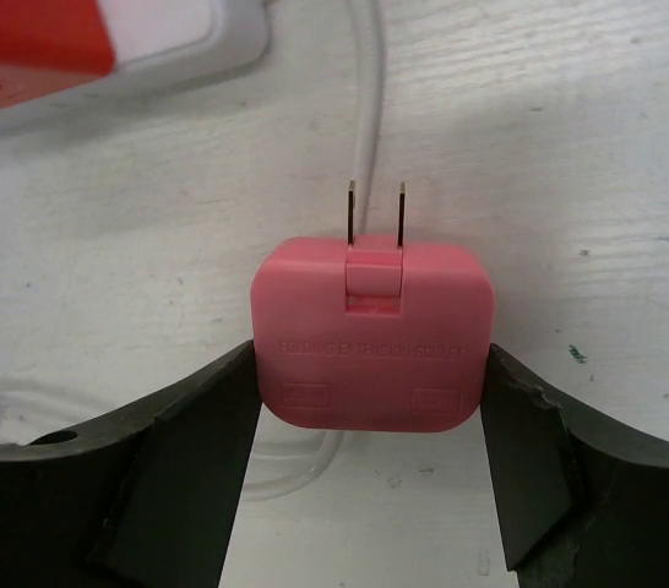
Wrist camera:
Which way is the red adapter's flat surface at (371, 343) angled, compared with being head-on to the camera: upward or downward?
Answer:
Down
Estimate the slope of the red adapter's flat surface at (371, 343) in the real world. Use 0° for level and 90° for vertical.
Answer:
11 deg
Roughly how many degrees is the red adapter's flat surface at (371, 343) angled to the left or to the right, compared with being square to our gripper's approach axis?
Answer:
0 deg
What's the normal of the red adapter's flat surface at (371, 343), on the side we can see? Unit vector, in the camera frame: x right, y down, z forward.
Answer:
[-0.11, 0.37, -0.92]
